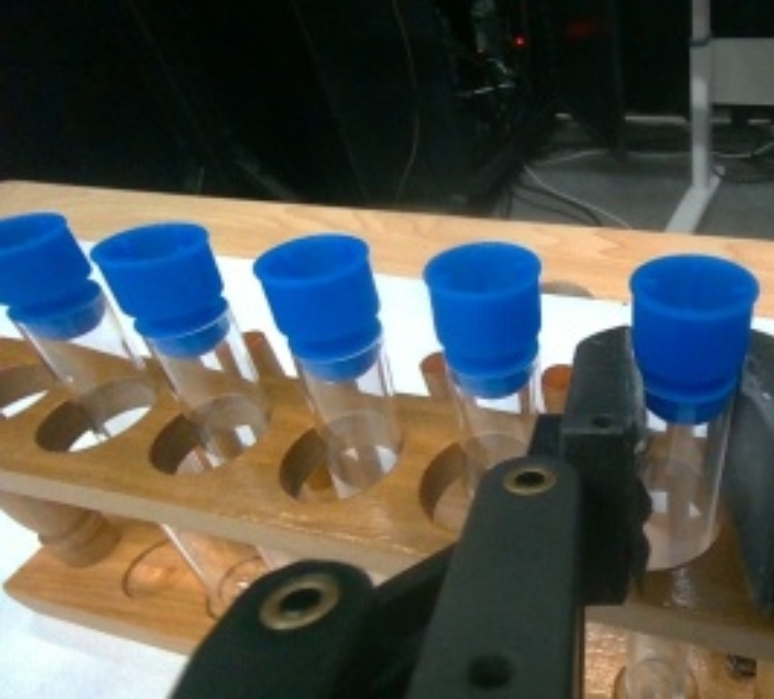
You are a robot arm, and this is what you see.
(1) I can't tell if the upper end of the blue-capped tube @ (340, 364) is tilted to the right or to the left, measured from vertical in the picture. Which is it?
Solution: To the left
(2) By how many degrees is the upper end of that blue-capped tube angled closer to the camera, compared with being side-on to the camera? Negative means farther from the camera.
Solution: 37
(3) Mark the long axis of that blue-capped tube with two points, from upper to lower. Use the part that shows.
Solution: (303, 237) and (376, 487)
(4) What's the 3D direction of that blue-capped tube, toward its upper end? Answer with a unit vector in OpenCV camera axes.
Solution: [-0.17, -0.80, -0.57]
